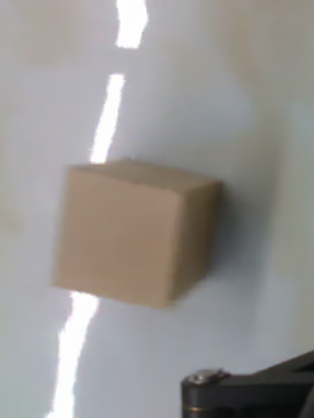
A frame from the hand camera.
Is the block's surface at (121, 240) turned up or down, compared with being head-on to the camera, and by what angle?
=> Down by 11 deg.
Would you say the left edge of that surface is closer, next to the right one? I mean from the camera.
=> No.
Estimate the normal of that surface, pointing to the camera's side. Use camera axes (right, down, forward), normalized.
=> (-0.40, 0.13, -0.91)
